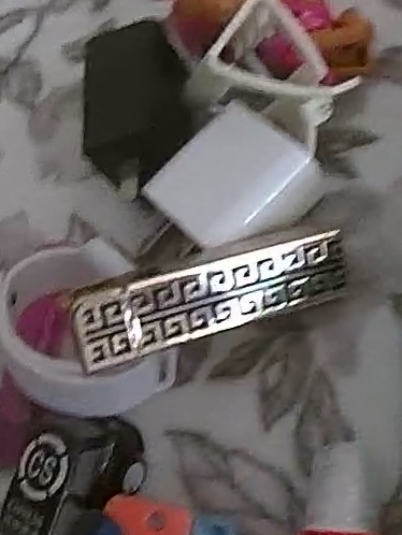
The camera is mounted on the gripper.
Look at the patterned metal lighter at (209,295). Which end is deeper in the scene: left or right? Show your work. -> Ends: right (347,254); left (73,338)
Axis, left to right (right, down, forward): x=0.93, y=-0.27, z=0.25
Result: the right end
